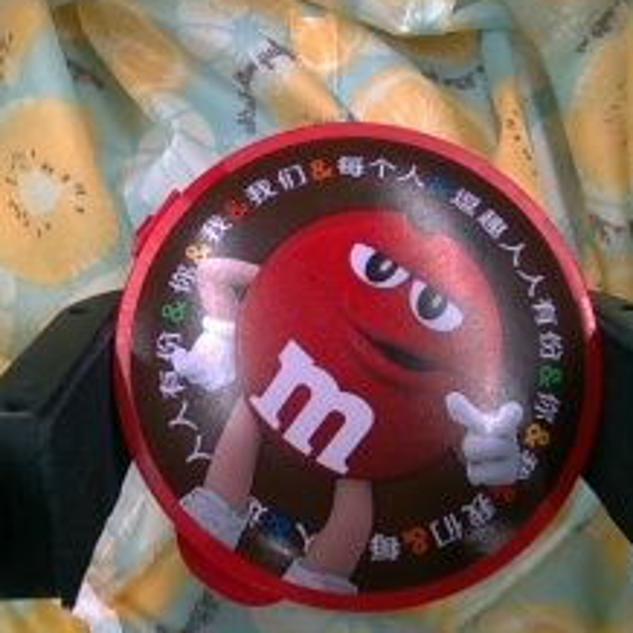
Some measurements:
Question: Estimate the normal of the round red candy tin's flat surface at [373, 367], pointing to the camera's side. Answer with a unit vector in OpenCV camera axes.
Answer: [0.06, -0.03, -1.00]

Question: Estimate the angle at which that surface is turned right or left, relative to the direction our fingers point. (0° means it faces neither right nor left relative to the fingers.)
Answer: 0 degrees.

